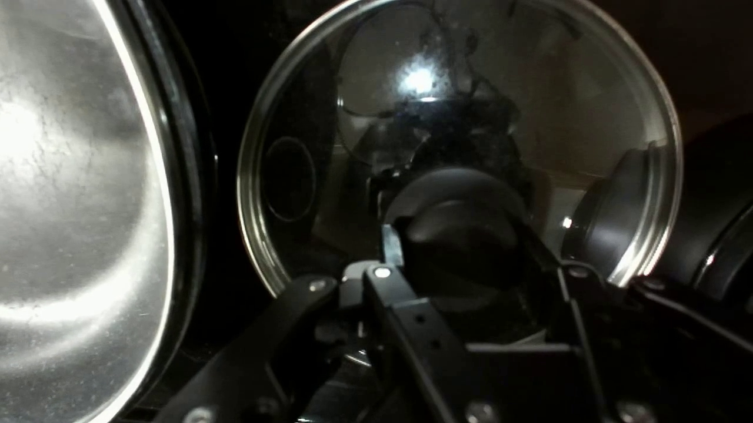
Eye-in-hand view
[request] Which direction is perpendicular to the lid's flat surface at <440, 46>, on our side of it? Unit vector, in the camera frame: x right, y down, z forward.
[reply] x=-0.06, y=0.36, z=-0.93
